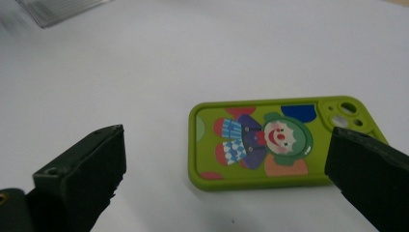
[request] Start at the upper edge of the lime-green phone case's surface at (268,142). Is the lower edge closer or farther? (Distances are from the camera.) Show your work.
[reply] Normal (right, down, forward): (-0.06, -0.57, -0.82)
Result: Closer
